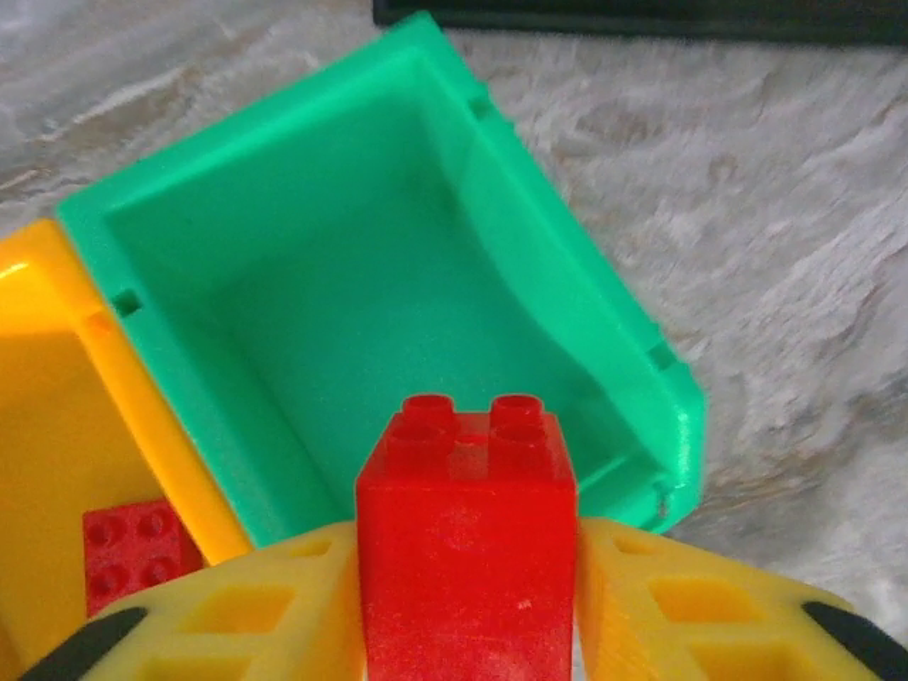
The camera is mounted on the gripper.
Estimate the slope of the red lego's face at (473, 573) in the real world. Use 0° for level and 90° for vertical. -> 22°
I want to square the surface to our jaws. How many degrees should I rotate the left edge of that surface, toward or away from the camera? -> 0°
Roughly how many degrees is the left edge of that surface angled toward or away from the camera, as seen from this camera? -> 0°
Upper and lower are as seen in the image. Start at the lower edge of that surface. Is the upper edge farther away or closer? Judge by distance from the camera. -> Closer
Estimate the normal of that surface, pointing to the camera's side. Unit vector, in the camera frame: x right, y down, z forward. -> [-0.03, 0.18, -0.98]
